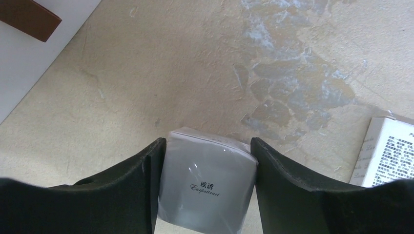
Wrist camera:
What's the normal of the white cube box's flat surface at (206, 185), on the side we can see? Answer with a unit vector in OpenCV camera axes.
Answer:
[-0.03, 0.00, -1.00]
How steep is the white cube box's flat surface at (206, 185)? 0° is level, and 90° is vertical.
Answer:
2 deg
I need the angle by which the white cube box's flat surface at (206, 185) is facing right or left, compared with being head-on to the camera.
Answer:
Left by 2 deg
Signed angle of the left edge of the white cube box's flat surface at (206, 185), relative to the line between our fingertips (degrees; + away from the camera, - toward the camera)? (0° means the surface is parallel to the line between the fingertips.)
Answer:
1
